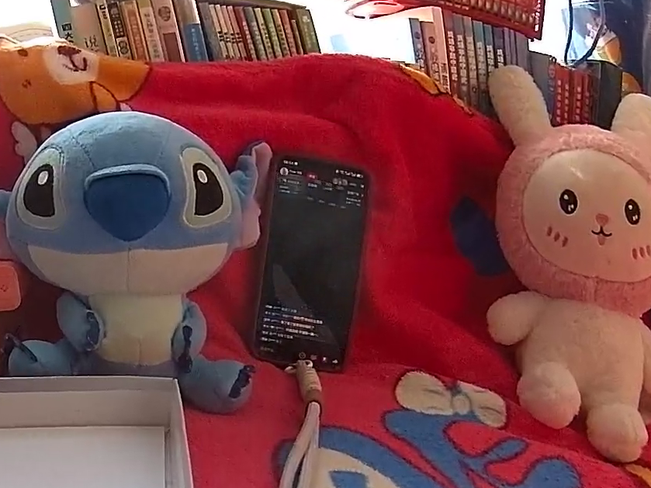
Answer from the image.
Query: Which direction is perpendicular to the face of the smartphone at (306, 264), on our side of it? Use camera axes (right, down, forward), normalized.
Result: x=0.15, y=-0.05, z=-0.99
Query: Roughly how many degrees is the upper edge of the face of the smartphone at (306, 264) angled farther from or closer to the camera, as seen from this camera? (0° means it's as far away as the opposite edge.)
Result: Farther by 1 degree
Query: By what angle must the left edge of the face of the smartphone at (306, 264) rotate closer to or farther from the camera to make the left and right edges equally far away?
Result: Turn it farther from the camera by 7 degrees
